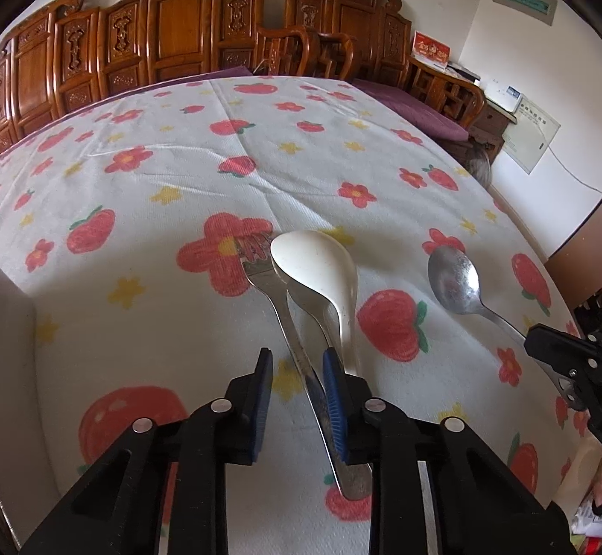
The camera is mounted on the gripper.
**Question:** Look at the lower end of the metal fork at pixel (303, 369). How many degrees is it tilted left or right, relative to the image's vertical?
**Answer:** Right by 22 degrees.

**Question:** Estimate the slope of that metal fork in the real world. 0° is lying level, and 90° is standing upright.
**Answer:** 0 degrees.

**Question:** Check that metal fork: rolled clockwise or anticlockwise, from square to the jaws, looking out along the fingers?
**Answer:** Anticlockwise.

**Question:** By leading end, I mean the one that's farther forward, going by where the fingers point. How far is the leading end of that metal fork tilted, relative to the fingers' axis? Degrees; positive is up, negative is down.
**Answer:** 46

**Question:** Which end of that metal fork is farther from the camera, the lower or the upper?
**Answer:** The upper end.

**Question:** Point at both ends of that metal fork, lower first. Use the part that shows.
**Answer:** (358, 500) and (252, 233)

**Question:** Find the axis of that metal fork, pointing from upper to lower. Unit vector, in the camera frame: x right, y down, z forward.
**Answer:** [0.36, 0.80, -0.48]

